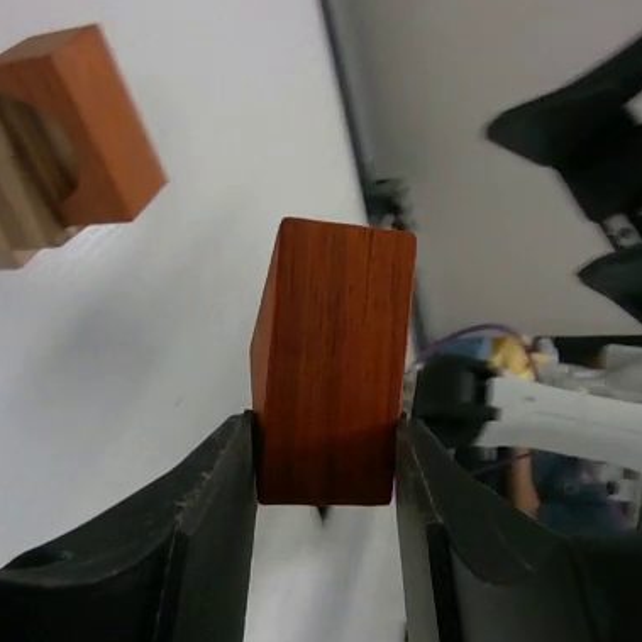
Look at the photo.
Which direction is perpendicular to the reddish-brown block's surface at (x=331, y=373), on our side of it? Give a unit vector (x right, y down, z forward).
x=0.09, y=0.07, z=-0.99
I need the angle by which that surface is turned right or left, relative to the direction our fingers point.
right by 11°
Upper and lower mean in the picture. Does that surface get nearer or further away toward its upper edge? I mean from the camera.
nearer
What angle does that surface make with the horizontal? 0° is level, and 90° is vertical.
64°
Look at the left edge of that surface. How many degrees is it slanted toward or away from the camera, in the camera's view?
toward the camera by 6°
